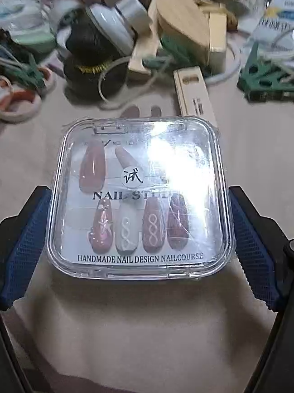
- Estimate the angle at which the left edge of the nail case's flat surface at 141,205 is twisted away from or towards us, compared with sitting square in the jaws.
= away from us by 5°
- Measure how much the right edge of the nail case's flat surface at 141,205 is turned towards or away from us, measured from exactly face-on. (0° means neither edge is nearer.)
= towards us by 5°
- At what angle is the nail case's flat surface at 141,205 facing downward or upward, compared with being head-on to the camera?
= upward by 21°
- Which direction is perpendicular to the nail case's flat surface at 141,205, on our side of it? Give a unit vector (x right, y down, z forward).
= [-0.06, -0.39, -0.92]
